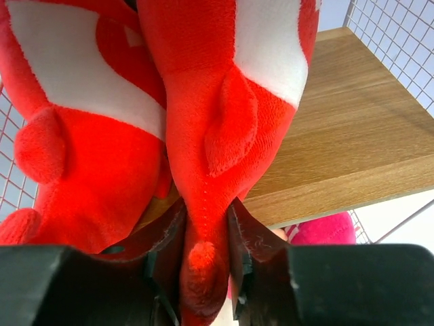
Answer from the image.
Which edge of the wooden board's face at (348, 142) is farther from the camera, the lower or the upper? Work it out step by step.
Normal (right, down, forward): (-0.09, -0.56, -0.82)
Result: The upper edge
